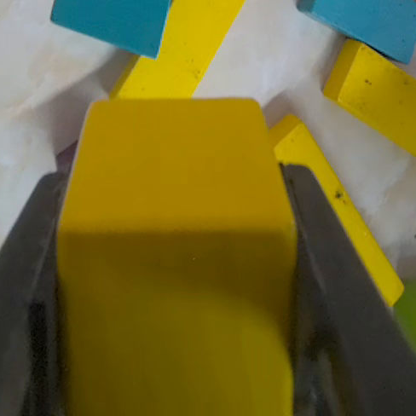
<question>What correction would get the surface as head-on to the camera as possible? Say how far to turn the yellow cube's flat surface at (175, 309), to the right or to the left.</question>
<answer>turn it left by 3°</answer>
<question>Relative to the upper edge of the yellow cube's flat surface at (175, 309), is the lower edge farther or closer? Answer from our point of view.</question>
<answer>farther</answer>
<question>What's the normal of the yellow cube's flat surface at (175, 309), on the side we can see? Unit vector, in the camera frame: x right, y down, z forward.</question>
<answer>[0.09, 0.54, -0.83]</answer>
